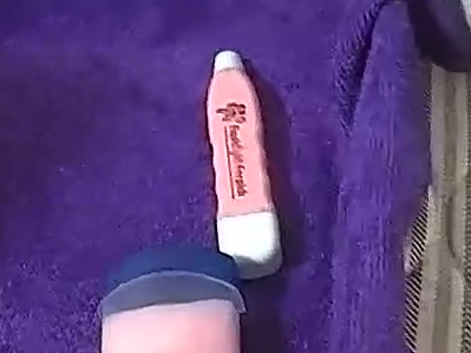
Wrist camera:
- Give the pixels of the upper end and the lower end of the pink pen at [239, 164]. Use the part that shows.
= [226, 51] and [252, 278]
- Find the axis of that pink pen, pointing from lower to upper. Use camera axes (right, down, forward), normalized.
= (-0.08, -0.72, 0.68)
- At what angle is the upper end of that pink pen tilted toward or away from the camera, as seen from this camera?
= away by 46°
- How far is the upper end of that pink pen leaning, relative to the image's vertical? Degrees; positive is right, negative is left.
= -7
